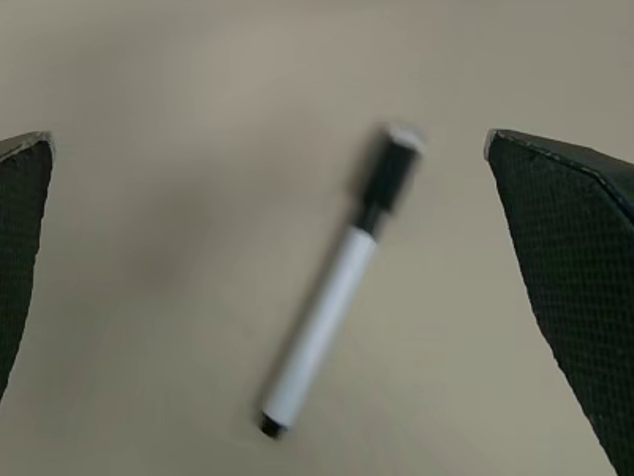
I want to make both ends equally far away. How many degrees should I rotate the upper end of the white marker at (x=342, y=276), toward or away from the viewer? 0 deg
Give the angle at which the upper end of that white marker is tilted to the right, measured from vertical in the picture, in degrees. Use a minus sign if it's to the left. 25
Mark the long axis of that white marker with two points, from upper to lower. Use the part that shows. (x=410, y=128) and (x=269, y=435)
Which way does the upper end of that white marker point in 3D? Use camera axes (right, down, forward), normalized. [0.43, -0.90, 0.03]
